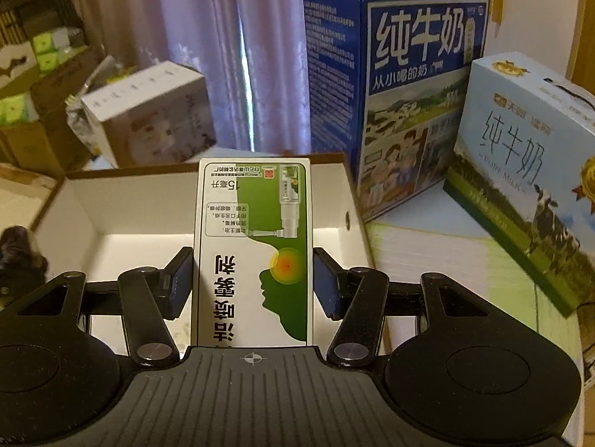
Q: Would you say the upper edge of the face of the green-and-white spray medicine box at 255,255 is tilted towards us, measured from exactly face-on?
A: no
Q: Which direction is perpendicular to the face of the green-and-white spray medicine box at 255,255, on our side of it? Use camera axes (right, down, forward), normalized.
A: (0.09, -0.25, -0.96)
